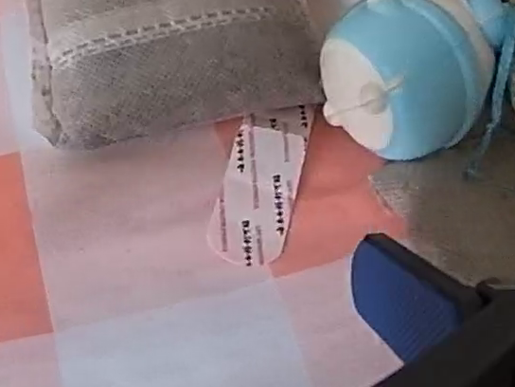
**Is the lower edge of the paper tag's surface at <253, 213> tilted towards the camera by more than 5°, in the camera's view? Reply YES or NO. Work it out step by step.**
Normal (right, down, forward): x=0.09, y=-0.52, z=-0.85
Result: YES

